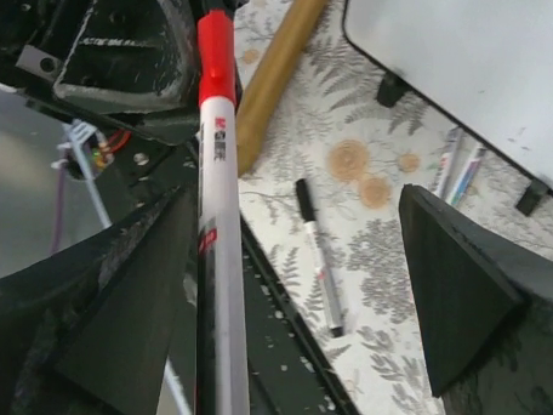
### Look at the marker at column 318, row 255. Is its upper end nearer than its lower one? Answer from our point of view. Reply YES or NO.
NO

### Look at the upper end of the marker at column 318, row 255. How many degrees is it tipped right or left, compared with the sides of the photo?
Left by 14 degrees.

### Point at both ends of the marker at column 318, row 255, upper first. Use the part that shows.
column 299, row 179 and column 339, row 336

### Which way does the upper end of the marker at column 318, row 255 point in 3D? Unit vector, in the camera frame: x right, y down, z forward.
[-0.22, -0.92, 0.32]

